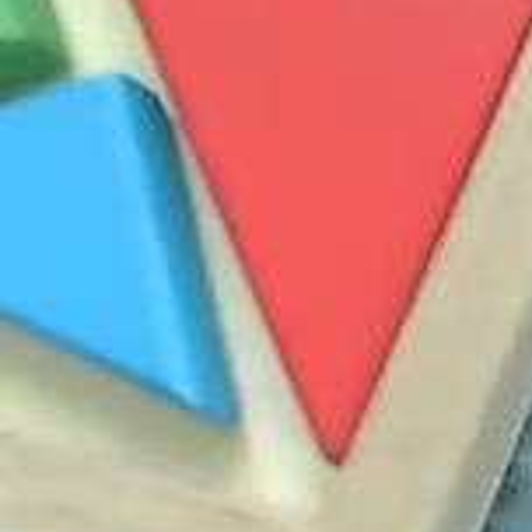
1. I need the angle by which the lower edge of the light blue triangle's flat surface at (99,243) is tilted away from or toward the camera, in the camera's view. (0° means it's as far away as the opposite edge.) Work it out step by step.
Normal (right, down, forward): [-0.46, -0.24, -0.86]
Result: 17° toward
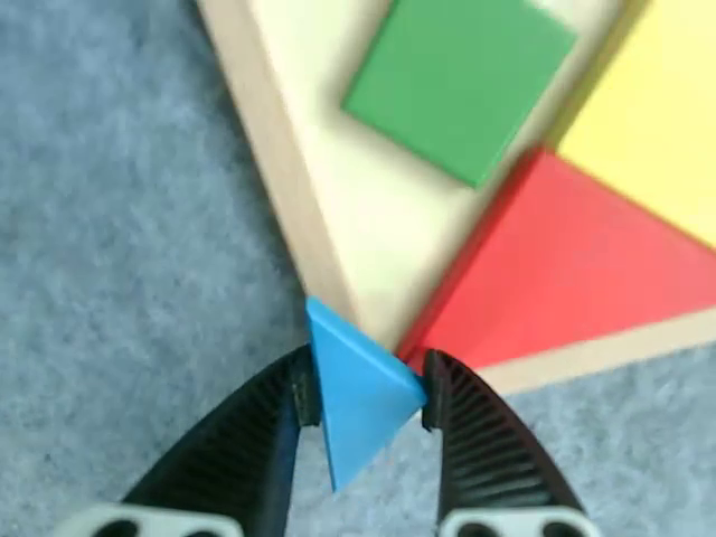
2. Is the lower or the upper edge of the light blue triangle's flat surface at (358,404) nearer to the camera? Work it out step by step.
Normal (right, down, forward): [0.00, 0.39, -0.92]
Result: upper
